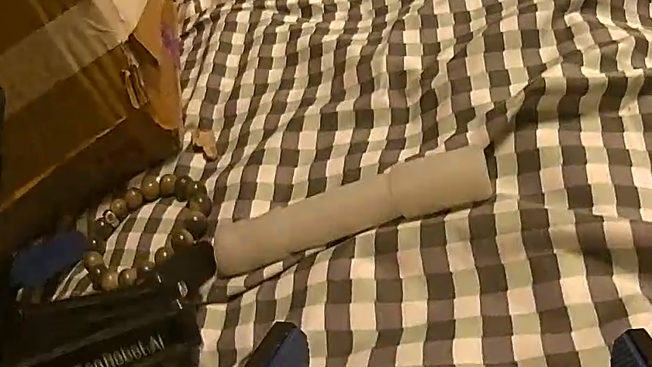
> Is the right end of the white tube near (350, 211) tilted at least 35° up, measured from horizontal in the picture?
no
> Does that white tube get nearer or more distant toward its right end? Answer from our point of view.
nearer
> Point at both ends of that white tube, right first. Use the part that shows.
(488, 165) and (213, 258)
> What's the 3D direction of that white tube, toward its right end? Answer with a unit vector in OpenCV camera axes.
(0.90, -0.32, -0.29)
